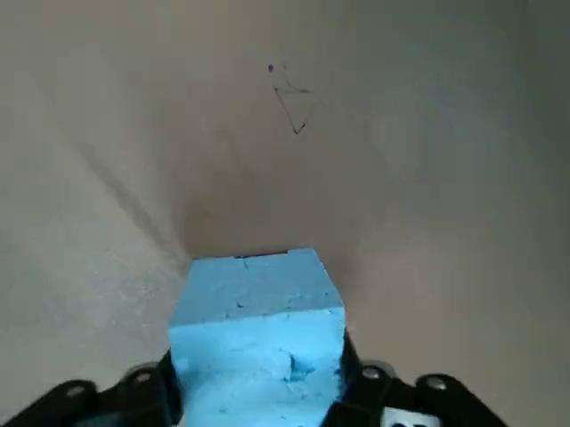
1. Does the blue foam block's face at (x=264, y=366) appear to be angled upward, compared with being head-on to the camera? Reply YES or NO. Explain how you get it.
Normal (right, down, forward): x=0.08, y=0.15, z=-0.98
Result: NO
